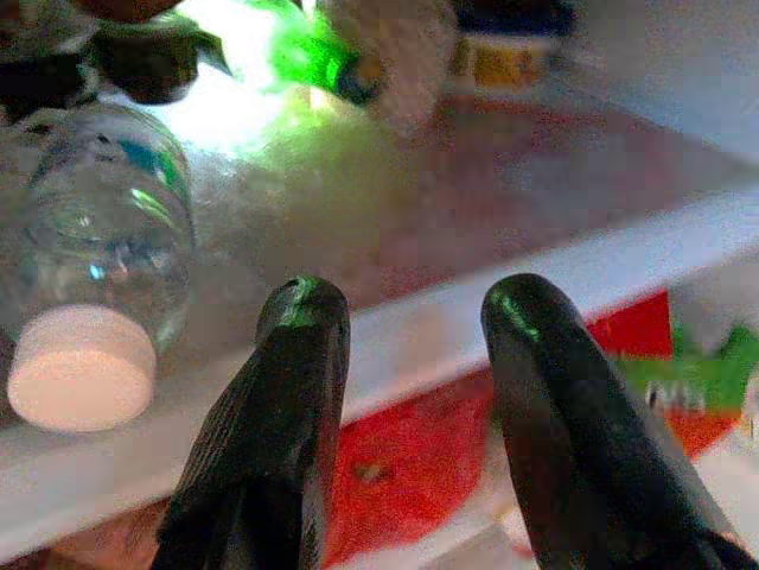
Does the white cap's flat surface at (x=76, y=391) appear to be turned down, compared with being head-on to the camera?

yes

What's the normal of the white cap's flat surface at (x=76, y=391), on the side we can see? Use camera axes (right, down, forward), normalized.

(0.29, 0.46, -0.84)

